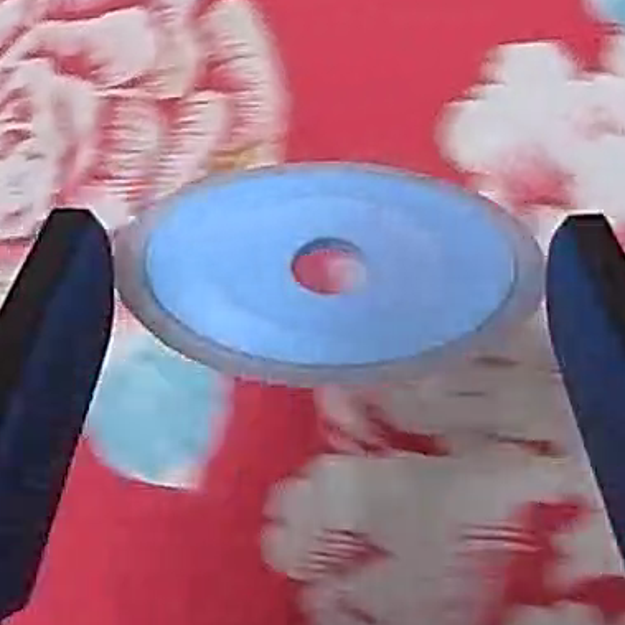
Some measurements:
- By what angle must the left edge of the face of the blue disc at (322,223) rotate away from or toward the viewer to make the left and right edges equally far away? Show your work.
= Normal (right, down, forward): x=-0.04, y=-0.28, z=-0.96
Result: turn it toward the viewer by 2°
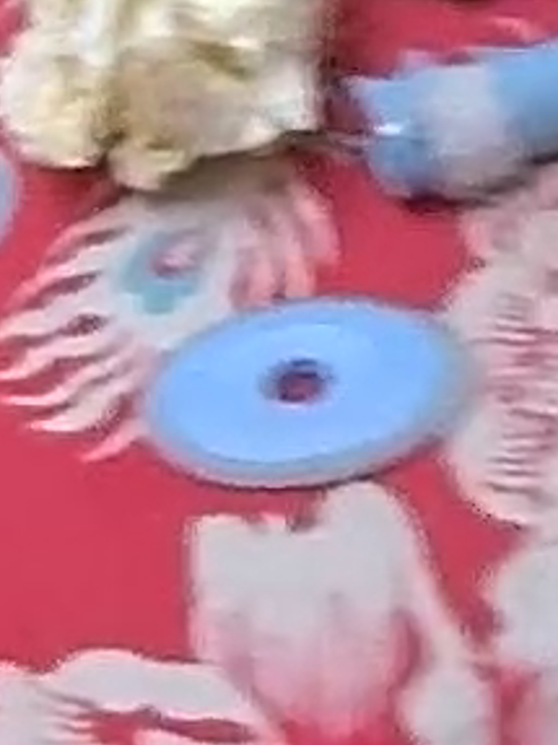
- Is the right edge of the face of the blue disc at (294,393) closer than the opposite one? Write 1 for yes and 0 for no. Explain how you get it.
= Normal (right, down, forward): x=-0.31, y=-0.53, z=-0.79
Result: 1
